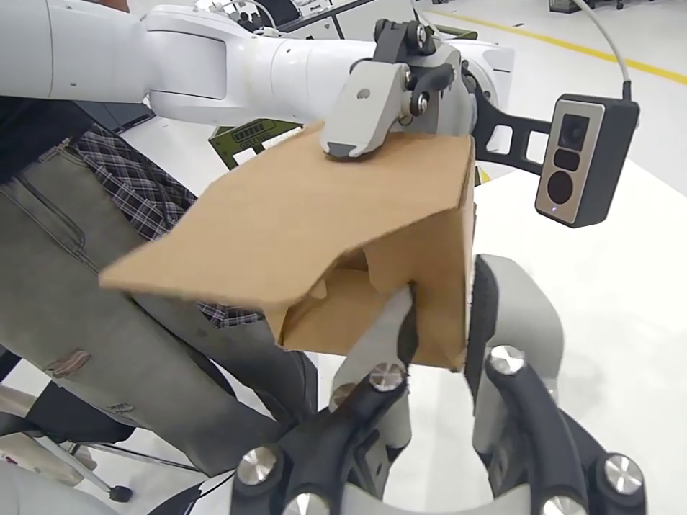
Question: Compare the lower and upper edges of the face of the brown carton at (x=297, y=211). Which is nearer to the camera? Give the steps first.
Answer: Normal (right, down, forward): [-0.17, -0.78, -0.60]
Result: lower

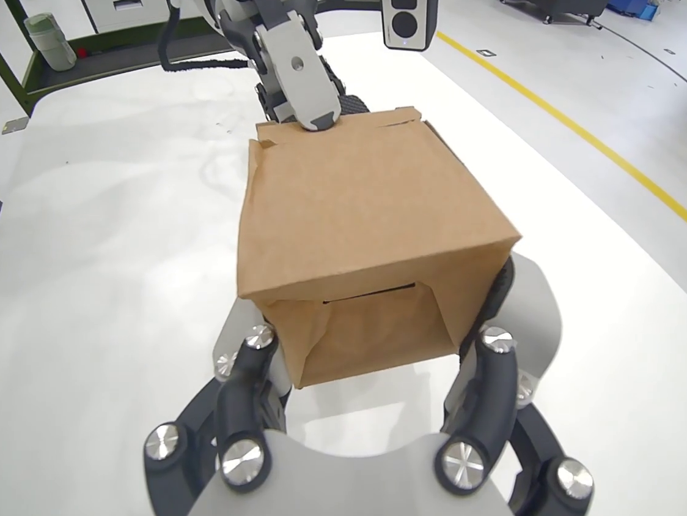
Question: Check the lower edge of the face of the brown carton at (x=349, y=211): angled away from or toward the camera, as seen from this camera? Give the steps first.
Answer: Normal (right, down, forward): [-0.14, -0.65, -0.75]
Result: toward

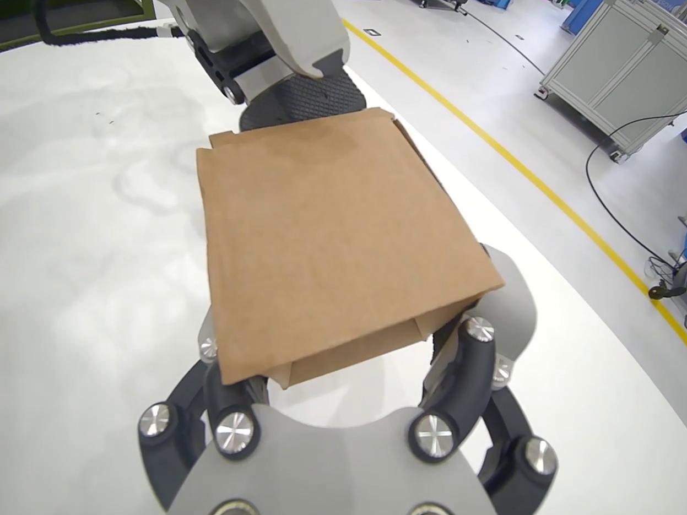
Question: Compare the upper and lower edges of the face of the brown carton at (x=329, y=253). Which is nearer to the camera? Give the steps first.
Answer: Normal (right, down, forward): [0.04, -0.46, -0.89]
Result: lower

